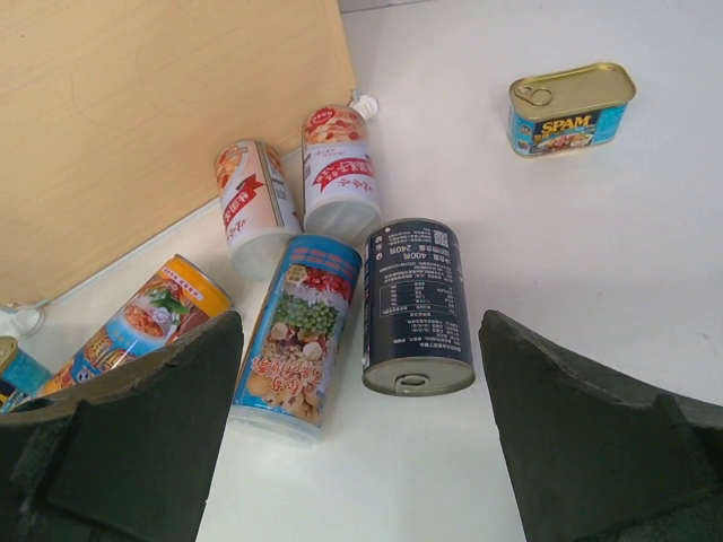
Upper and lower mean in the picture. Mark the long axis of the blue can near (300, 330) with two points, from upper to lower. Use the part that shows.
(329, 238) and (268, 429)
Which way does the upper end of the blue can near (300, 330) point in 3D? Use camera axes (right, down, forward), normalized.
x=0.23, y=-0.85, z=0.48
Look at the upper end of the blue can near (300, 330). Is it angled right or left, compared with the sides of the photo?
Right.
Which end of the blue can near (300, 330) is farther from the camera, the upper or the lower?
The upper end.
